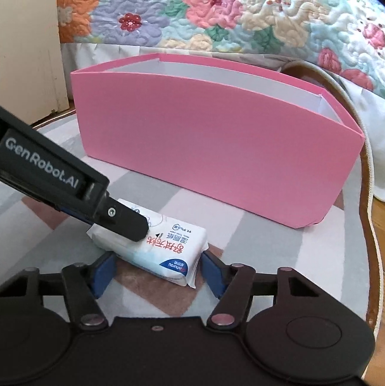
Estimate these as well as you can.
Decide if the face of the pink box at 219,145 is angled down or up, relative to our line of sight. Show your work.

Normal (right, down, forward): (-0.38, 0.59, -0.71)
Result: down

